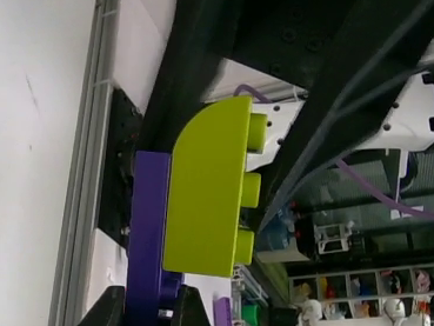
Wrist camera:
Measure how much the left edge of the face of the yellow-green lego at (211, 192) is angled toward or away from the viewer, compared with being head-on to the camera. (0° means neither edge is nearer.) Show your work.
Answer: Normal (right, down, forward): x=-0.08, y=-0.09, z=-0.99
Result: 5 deg away from the viewer.
